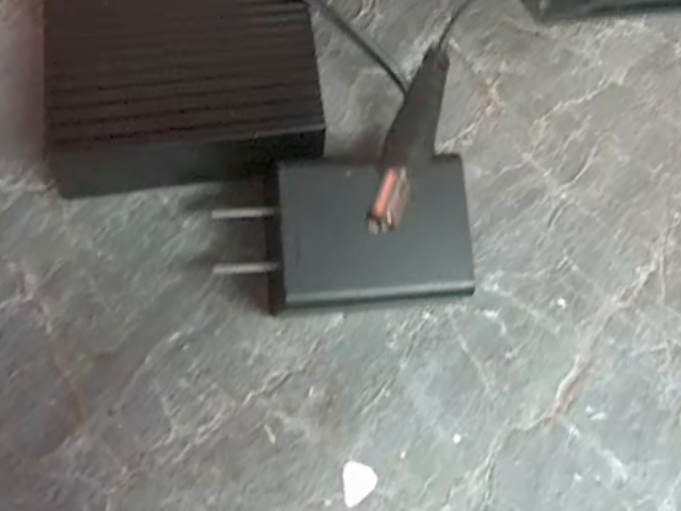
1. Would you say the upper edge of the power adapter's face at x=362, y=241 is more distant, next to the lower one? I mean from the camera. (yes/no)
Yes
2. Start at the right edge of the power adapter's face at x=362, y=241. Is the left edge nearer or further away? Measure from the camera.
Nearer
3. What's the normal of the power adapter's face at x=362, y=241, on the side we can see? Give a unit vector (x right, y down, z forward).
(0.20, -0.15, -0.97)
